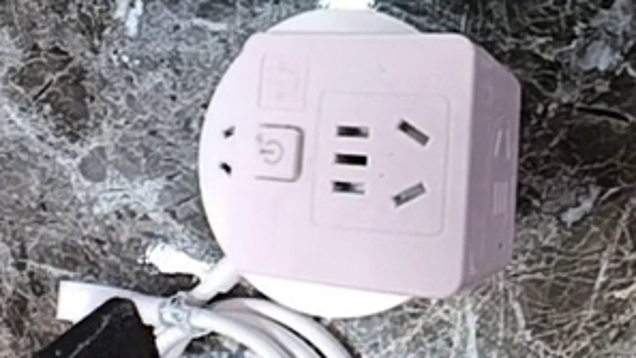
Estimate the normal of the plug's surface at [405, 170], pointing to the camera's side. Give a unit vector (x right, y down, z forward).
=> x=-0.41, y=-0.03, z=-0.91
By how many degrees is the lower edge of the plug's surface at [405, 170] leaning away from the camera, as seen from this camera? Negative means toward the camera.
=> -2
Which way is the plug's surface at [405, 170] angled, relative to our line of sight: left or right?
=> Left
